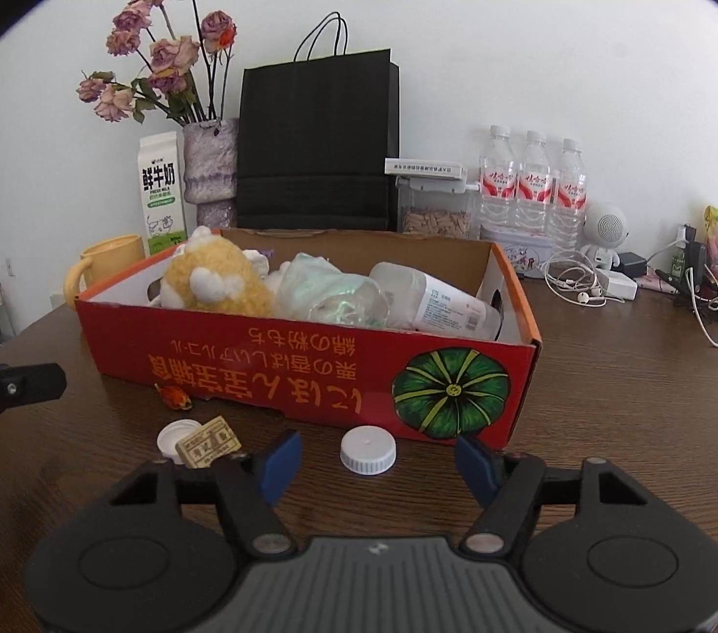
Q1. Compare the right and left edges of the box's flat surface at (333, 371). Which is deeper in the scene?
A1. Left.

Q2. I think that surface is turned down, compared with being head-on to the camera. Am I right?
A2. Yes.

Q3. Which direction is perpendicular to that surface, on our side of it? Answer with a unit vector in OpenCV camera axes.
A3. x=-0.24, y=0.45, z=-0.86

